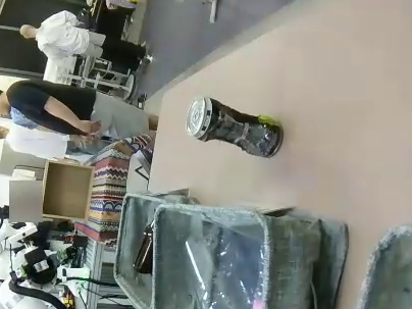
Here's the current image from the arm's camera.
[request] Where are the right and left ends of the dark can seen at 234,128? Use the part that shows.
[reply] 281,144 and 187,114
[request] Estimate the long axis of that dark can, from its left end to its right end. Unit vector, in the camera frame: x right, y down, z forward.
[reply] [0.87, 0.22, 0.44]
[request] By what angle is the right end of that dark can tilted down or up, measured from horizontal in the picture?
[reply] 18° down.
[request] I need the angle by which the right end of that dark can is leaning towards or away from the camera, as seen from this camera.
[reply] 30° away.
